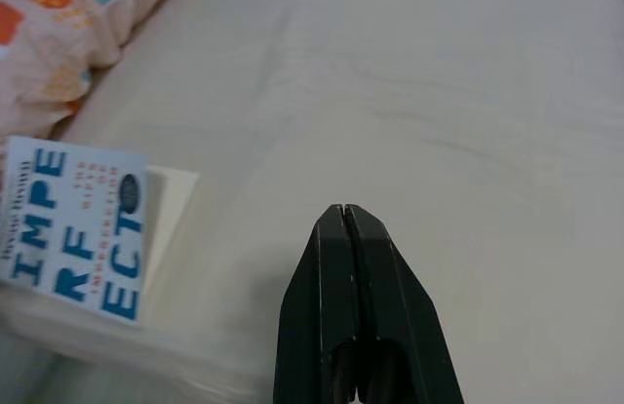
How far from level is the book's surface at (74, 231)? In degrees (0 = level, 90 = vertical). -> 29°
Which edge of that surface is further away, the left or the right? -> the left edge
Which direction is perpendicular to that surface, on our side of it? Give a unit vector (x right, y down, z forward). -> [-0.35, -0.01, -0.94]
